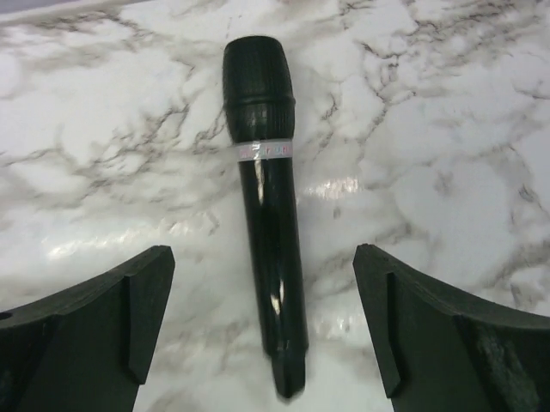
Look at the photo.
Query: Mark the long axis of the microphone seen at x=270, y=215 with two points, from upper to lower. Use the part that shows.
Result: x=251, y=36 and x=290, y=399
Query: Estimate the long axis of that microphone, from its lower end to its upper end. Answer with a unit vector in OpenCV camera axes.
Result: x=-0.10, y=-0.98, z=-0.15
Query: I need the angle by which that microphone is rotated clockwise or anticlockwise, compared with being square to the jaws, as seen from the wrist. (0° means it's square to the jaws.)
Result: 7° anticlockwise.
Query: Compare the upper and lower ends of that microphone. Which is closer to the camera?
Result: The upper end.
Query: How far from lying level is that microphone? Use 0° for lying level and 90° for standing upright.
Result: 5°.
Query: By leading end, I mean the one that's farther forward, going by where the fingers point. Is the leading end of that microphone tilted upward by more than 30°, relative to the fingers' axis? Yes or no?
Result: Yes.
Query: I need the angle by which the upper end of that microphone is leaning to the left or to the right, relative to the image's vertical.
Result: 6° to the left.
